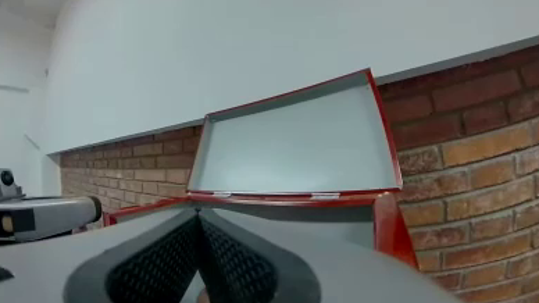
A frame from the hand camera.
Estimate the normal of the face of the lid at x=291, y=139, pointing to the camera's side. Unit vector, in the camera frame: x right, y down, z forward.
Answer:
(-0.40, -0.27, -0.88)
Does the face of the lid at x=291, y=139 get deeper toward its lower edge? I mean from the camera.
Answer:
no
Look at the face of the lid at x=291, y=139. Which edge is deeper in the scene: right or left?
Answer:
left
